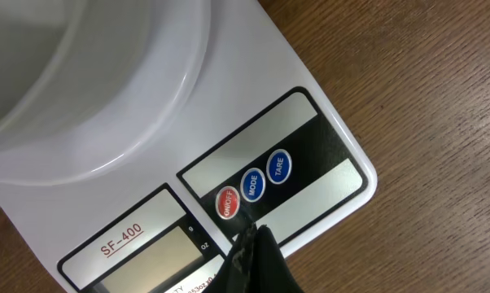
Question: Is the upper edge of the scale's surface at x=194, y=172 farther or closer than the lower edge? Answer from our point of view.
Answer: closer

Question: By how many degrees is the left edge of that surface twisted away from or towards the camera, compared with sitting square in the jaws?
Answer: away by 1°

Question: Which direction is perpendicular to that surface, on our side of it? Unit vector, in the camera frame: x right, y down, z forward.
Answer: (-0.07, 0.11, -0.99)

